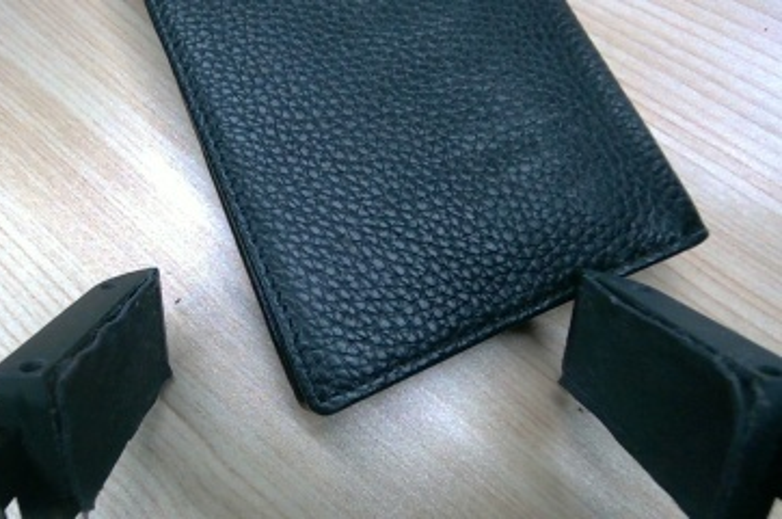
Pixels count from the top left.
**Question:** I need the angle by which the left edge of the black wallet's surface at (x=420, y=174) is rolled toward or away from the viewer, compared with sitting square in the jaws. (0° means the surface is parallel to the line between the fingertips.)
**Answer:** away by 1 degree

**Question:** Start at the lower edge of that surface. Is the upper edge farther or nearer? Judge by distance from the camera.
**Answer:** farther

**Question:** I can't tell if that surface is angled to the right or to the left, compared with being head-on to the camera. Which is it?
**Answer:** right

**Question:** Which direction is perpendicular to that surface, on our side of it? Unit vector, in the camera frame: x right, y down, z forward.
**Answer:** [0.13, -0.31, -0.94]

